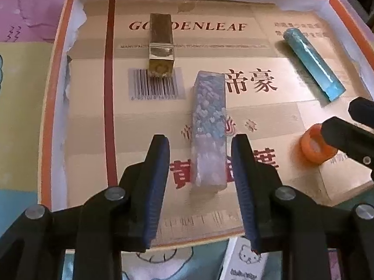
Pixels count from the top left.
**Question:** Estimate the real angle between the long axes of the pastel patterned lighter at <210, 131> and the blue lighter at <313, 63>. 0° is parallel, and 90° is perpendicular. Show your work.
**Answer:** Ends: lower <208, 191>; upper <212, 71>
Axis, upper to lower (right, down, forward): (-0.07, 0.94, -0.33)
Other ends: upper <288, 28>; lower <338, 98>
Other axis, lower to upper: (-0.42, -0.88, 0.24)
Result: 29 deg

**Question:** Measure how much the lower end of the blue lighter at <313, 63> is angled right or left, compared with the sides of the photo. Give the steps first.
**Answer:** Ends: lower <338, 98>; upper <288, 28>
Result: right by 36 deg

